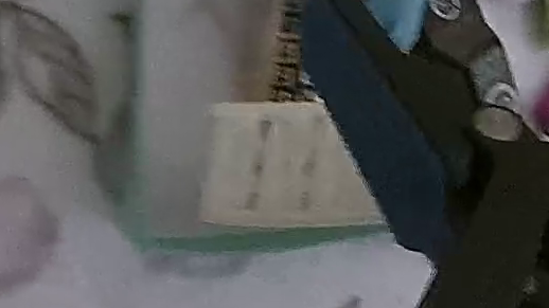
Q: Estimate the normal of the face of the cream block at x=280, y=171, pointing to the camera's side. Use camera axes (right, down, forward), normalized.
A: x=0.07, y=0.11, z=-0.99
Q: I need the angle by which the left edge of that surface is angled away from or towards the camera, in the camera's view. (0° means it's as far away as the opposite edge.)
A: Towards the camera by 5 degrees
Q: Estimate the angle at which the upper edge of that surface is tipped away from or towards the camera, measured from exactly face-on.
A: Towards the camera by 8 degrees
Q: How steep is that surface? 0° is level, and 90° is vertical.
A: 22 degrees
